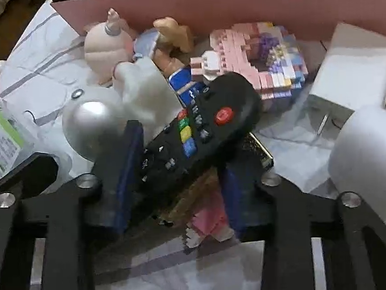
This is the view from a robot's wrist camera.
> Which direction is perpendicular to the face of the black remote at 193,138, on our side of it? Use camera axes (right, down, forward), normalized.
(-0.61, -0.38, -0.69)
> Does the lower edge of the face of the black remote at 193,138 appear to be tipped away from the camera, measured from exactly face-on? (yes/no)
No.
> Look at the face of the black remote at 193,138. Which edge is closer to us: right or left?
The right edge.
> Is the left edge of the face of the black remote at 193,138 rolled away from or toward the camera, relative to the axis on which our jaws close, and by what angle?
41 degrees away from the camera.
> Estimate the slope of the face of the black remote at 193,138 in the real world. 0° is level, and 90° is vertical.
23 degrees.
